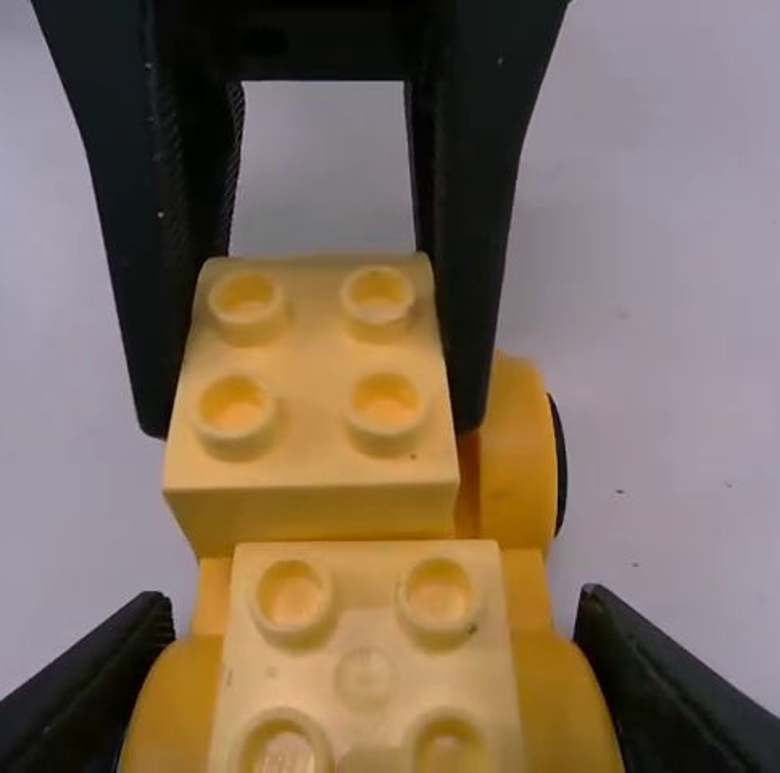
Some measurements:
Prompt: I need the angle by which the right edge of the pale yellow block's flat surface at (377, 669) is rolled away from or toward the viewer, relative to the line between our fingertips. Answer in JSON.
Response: {"direction": "toward", "degrees": 1}

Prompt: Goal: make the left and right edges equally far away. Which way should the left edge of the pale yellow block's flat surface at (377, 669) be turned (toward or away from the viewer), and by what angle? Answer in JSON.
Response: {"turn": "toward", "degrees": 1}

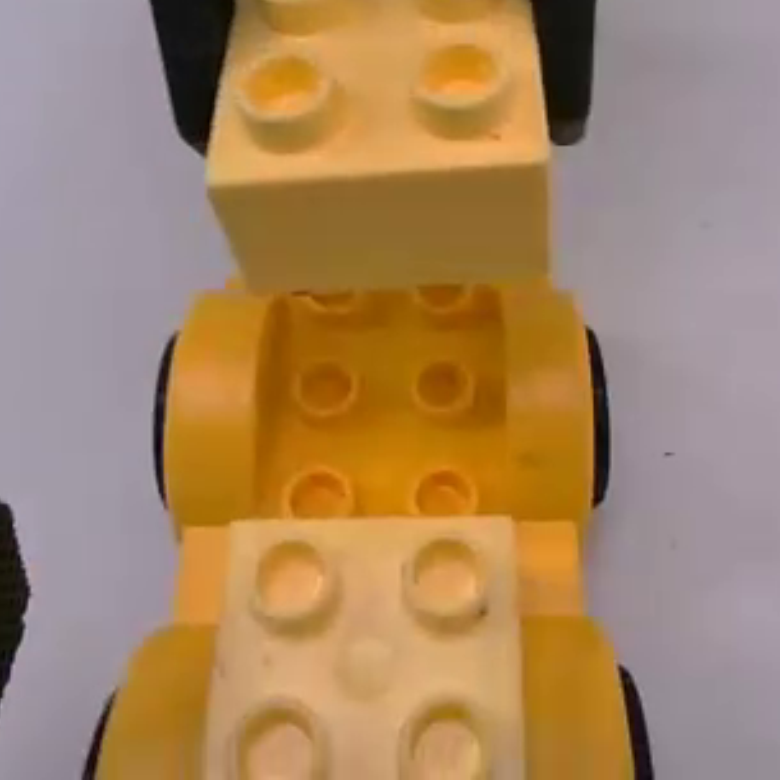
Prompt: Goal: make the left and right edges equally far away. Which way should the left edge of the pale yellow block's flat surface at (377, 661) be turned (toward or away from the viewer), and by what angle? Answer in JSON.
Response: {"turn": "toward", "degrees": 2}

